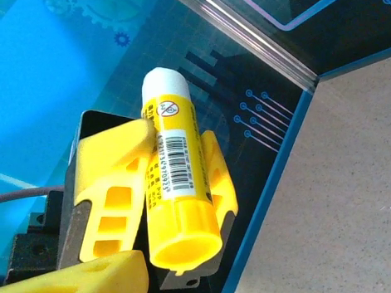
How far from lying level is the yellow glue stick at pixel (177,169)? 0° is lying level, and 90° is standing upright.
17°
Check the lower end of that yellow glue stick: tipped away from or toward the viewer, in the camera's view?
Toward
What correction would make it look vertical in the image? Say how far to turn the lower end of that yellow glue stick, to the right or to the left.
Turn it 4° left
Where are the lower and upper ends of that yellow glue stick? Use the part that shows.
(184,273) and (171,67)
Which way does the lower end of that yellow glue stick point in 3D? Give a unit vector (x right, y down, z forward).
(0.08, 0.77, -0.64)
